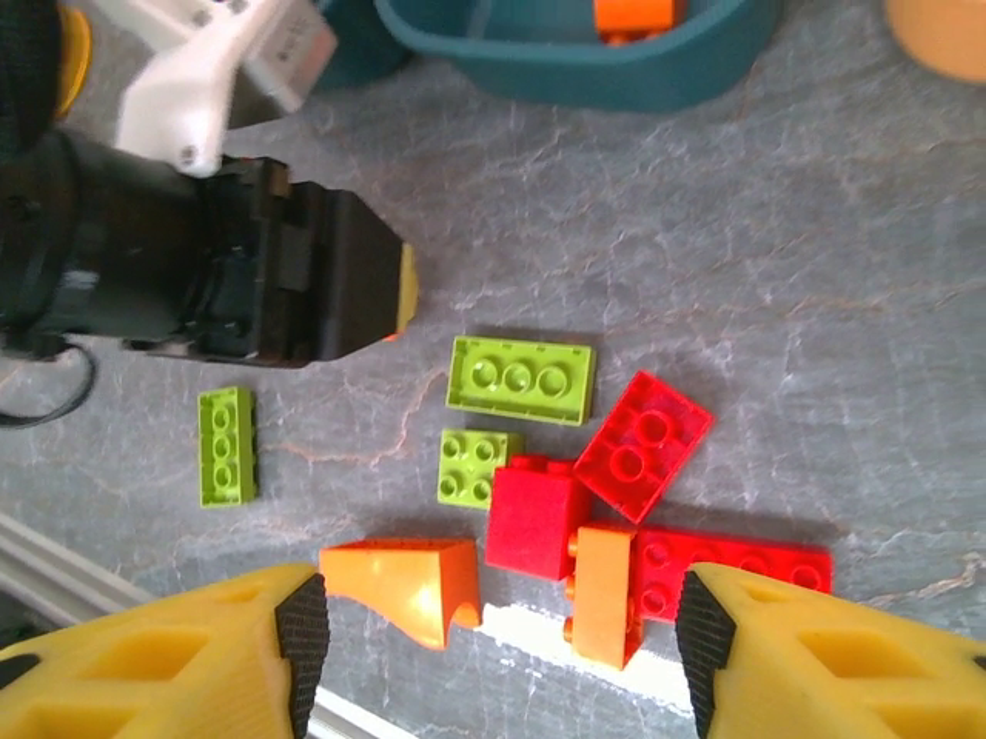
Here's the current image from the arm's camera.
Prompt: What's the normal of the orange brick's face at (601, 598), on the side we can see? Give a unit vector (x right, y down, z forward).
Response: [-0.43, -0.09, -0.90]

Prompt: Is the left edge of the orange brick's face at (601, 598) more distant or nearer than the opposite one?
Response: More distant

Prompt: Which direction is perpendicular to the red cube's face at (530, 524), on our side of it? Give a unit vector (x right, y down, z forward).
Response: [-0.45, -0.08, -0.89]

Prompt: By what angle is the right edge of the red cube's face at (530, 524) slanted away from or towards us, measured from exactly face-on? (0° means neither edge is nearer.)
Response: Towards by 24°

